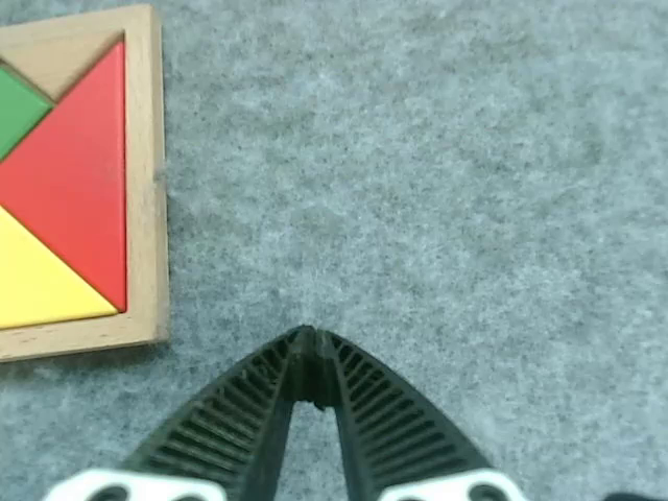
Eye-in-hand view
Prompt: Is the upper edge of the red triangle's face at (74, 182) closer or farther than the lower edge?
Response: farther

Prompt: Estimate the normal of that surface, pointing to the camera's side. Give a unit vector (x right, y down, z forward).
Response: x=-0.07, y=-0.25, z=-0.96

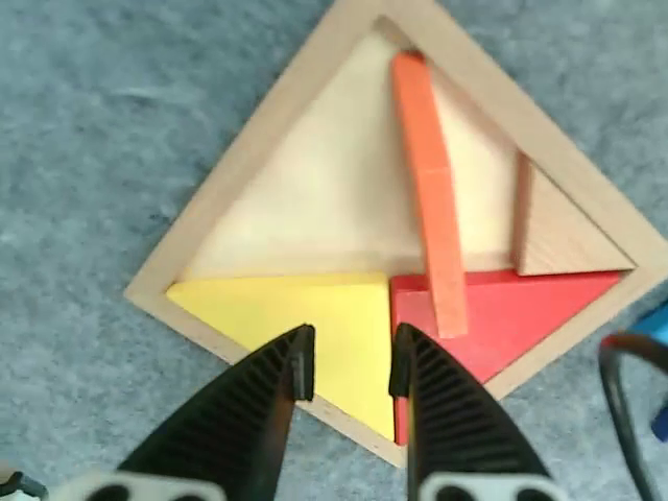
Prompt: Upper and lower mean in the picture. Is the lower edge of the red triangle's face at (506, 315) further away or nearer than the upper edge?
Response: further away

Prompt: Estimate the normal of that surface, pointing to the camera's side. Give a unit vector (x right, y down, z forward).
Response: x=-0.01, y=0.47, z=-0.88

